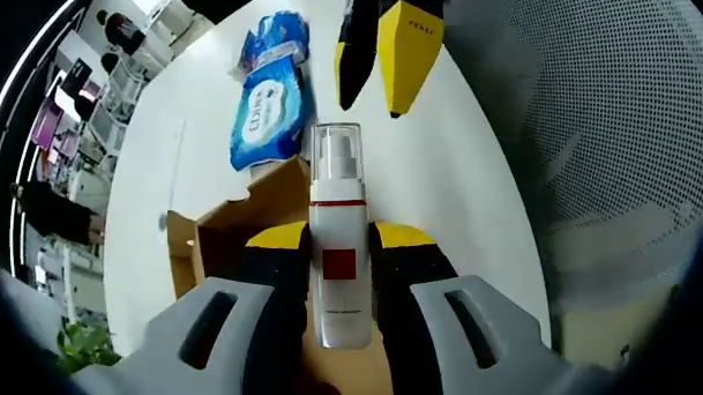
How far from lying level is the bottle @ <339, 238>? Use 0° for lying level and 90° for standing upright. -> 6 deg.
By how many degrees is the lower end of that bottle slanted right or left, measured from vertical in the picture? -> Right by 2 deg.
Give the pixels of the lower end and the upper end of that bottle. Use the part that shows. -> <342, 348> and <336, 124>
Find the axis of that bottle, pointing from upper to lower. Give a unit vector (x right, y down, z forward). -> [0.04, 0.99, -0.14]
